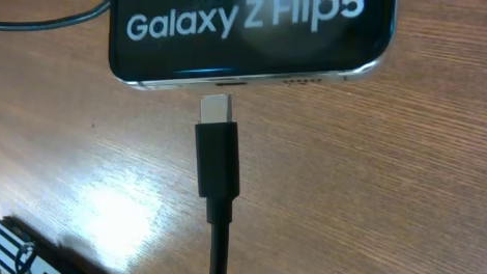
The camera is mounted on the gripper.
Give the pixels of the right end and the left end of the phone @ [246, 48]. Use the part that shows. [393, 42] and [108, 54]
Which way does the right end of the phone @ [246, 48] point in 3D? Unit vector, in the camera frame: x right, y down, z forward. x=0.96, y=0.05, z=-0.26
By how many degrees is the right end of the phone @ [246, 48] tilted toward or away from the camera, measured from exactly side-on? toward the camera by 17°
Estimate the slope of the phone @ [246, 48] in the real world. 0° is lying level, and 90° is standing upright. 11°
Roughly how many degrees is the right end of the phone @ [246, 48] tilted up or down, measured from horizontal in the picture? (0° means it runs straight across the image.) up by 2°
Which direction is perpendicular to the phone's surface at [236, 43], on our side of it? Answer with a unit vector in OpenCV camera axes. x=-0.26, y=-0.09, z=-0.96
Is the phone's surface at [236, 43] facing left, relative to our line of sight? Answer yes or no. yes
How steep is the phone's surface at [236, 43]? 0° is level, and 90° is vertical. 11°
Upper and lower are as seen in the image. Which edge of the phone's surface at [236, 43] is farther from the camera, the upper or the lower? the upper edge
